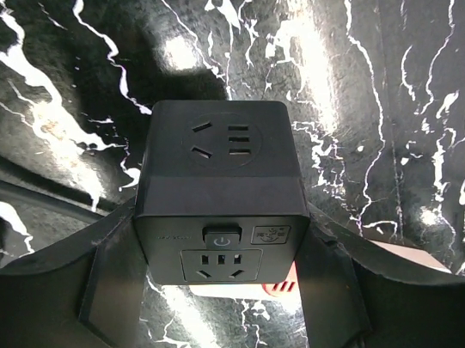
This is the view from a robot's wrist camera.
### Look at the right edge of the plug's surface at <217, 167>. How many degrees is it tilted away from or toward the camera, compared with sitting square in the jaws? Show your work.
Normal (right, down, forward): x=0.05, y=-0.60, z=-0.80
Line between the fingertips: x=1.00, y=0.01, z=0.02
Result: Away by 2°.

